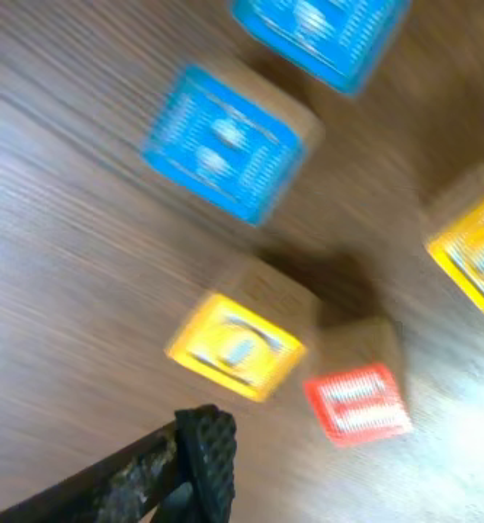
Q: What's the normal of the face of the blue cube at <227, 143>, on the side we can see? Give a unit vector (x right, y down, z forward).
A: [-0.27, 0.44, -0.86]
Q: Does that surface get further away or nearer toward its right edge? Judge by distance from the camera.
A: nearer
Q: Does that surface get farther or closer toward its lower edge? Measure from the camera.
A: farther
